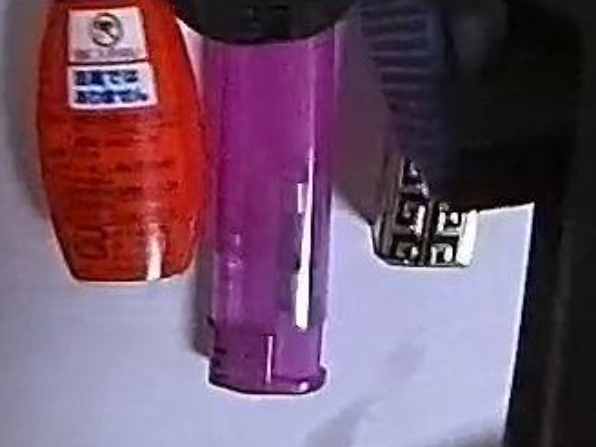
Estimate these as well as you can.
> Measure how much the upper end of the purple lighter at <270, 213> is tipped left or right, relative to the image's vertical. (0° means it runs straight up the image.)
Right by 2 degrees.
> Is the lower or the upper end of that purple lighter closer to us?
Upper.
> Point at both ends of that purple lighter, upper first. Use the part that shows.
<275, 30> and <262, 393>
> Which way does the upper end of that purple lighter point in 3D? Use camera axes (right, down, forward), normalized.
(0.02, -0.96, -0.29)
